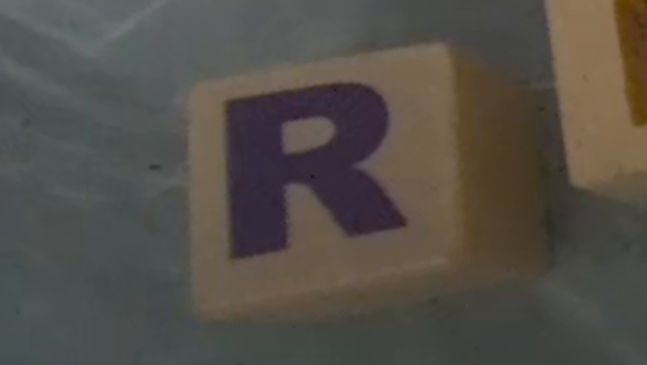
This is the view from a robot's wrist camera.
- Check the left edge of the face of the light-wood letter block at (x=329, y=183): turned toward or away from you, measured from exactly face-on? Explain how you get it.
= Normal (right, down, forward): x=-0.43, y=-0.12, z=-0.90
Result: away
